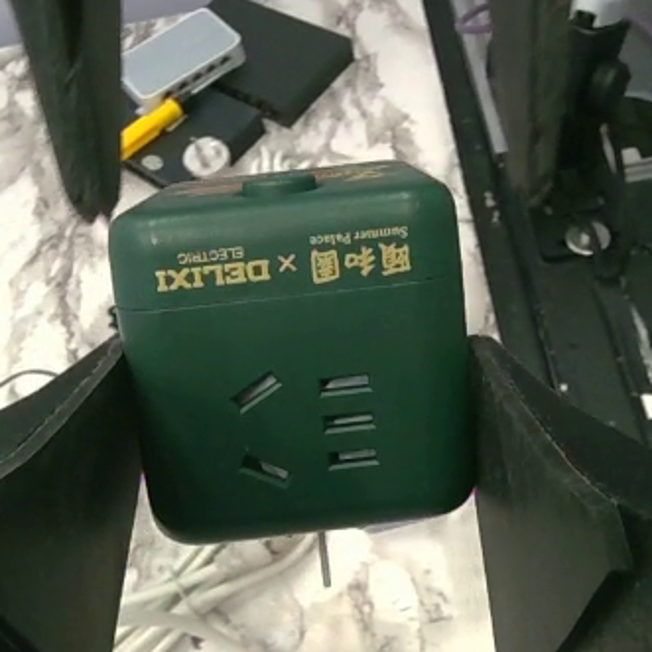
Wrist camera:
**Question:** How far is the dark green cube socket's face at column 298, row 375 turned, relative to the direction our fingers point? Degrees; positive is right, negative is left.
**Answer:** 2

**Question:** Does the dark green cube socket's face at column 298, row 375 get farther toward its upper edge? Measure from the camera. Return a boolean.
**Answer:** False

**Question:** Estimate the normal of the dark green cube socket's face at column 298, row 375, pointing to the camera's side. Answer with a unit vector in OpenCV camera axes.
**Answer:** x=0.00, y=0.29, z=-0.96

